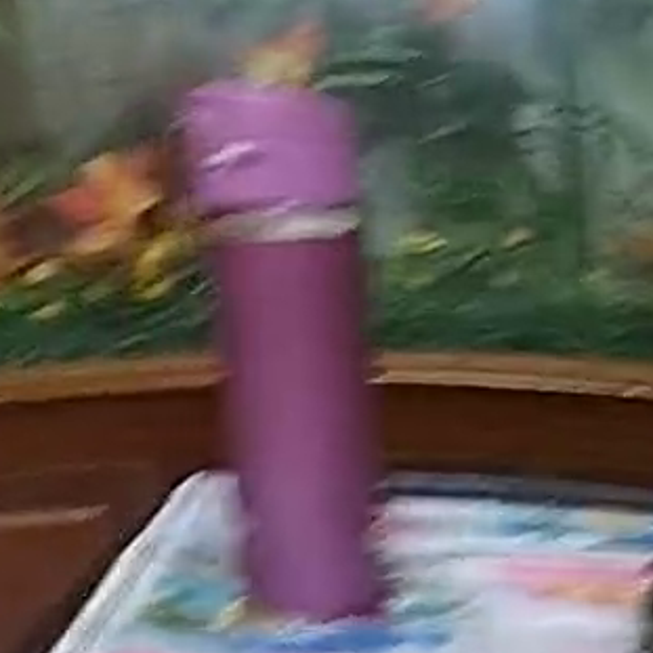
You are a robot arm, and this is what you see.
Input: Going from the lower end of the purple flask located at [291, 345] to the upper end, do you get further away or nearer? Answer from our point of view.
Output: nearer
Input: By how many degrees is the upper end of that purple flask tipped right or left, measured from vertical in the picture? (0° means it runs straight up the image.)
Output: left by 6°
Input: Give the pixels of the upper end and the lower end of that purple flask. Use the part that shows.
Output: [258, 79] and [314, 617]
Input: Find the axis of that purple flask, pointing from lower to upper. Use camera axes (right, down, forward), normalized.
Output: (-0.06, -0.99, -0.14)
